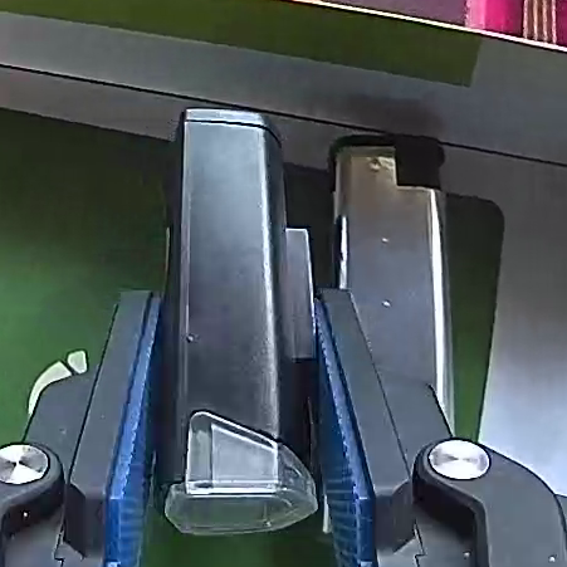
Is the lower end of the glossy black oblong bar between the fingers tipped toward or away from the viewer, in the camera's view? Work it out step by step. Ends: lower (249, 536); upper (227, 108)
Axis, upper to lower (right, down, forward): [0.08, 0.88, -0.47]
Result: toward the viewer
